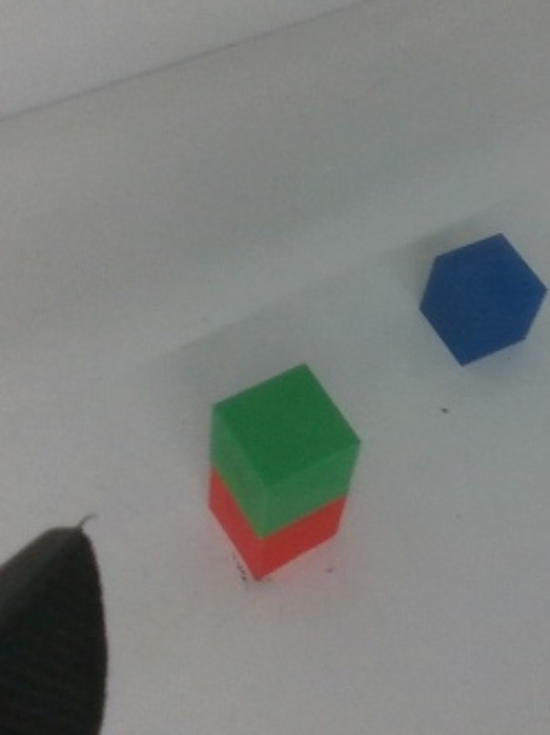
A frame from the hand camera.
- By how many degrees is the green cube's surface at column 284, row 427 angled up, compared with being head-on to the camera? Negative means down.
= 28
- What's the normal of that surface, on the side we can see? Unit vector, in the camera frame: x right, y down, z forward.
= [0.04, -0.51, -0.86]
